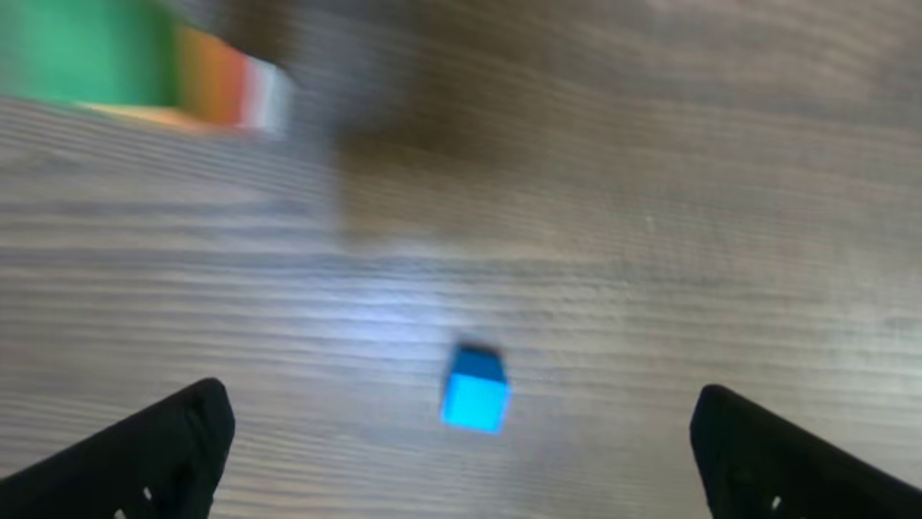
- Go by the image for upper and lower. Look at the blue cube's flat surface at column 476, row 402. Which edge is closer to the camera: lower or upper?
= upper
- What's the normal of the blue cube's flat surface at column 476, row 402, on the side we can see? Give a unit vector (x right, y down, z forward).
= [0.00, 0.21, -0.98]
